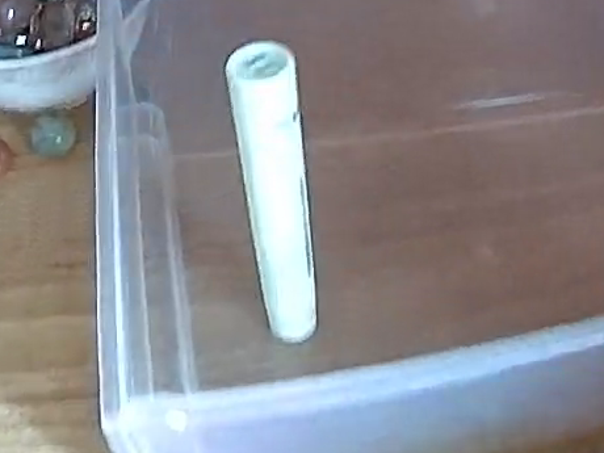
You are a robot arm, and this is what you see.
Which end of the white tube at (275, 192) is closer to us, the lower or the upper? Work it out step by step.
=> Ends: upper (255, 42); lower (296, 342)
Axis, lower to upper (right, down, forward): (-0.07, -0.65, -0.76)
Result: upper
